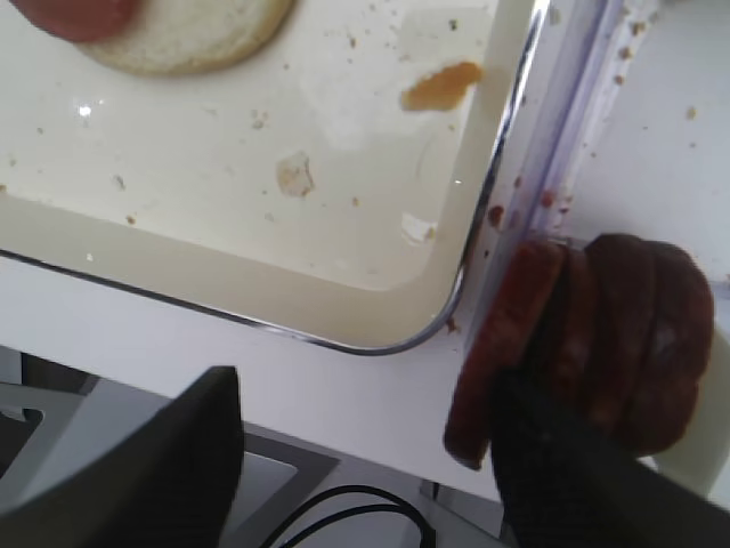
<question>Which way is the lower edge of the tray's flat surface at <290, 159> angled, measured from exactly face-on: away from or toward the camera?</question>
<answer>away</answer>
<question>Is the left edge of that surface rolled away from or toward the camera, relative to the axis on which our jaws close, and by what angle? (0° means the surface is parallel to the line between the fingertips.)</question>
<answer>11° away</answer>
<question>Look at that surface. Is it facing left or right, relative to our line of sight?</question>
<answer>left</answer>
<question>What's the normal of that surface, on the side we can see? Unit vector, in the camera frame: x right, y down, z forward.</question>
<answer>(-0.20, 0.39, -0.90)</answer>
